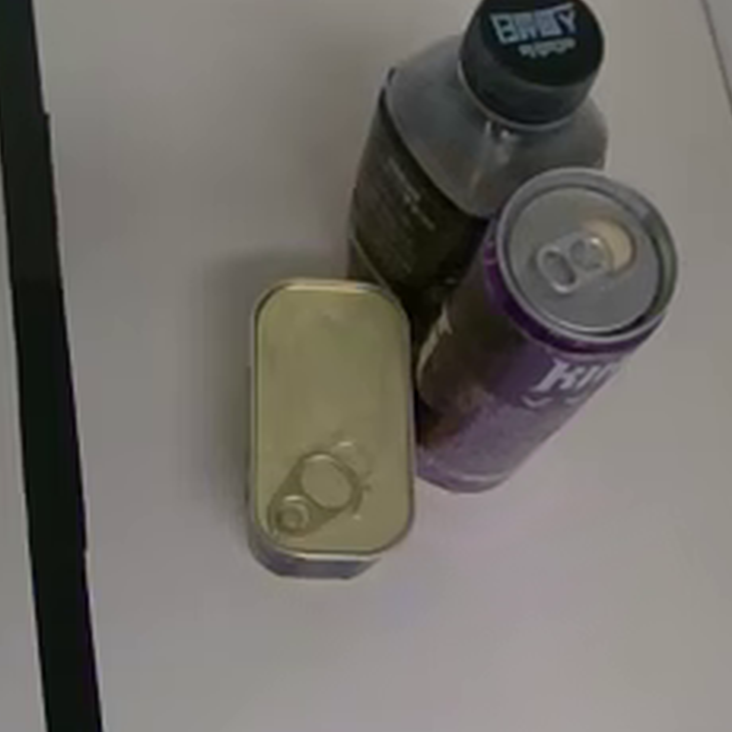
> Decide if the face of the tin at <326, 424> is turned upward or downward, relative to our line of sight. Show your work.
Normal (right, down, forward): x=0.15, y=-0.33, z=-0.93
Result: up
